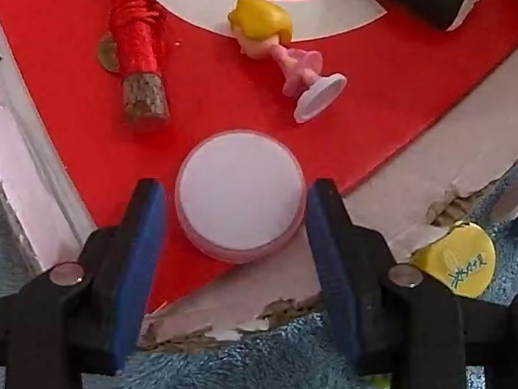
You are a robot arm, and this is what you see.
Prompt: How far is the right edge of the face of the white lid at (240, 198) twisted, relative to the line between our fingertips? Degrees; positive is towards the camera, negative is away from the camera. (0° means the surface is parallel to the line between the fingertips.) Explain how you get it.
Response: Normal (right, down, forward): (0.10, -0.31, -0.94)
Line between the fingertips: (1.00, 0.00, 0.07)
Result: -2

